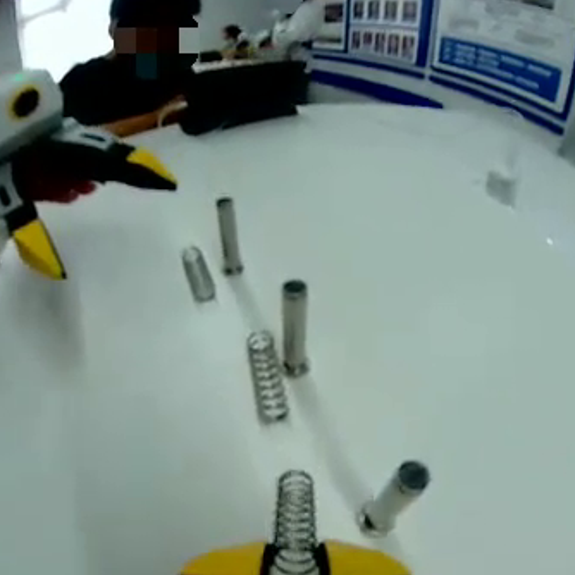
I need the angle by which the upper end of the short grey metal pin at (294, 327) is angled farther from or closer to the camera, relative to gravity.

0°

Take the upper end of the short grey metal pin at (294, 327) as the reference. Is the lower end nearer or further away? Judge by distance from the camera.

Further away

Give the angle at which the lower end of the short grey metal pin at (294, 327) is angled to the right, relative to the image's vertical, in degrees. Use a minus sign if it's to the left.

0

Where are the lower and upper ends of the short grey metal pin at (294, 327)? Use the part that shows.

(294, 376) and (295, 279)

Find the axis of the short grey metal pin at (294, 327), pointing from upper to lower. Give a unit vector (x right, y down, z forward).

x=0.01, y=0.77, z=0.64

